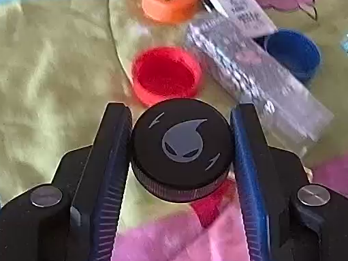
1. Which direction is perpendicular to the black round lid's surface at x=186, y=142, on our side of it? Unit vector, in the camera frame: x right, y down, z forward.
x=0.06, y=-0.30, z=-0.95
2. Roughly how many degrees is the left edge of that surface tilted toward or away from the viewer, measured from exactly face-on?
5° toward
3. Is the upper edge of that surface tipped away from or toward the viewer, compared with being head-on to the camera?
Away
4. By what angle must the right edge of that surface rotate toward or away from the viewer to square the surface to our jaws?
Turn it 4° toward the viewer
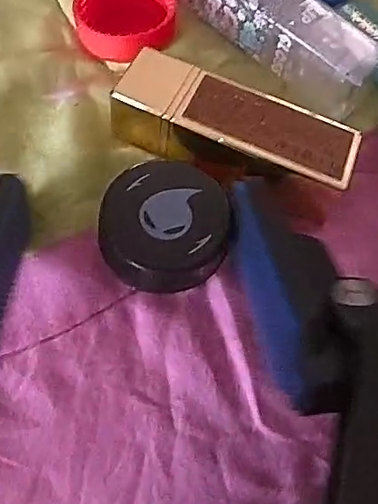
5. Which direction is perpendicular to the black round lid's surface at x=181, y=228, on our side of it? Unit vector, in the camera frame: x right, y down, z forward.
x=0.08, y=-0.38, z=-0.92
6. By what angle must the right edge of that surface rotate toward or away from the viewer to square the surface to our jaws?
Turn it 1° away from the viewer
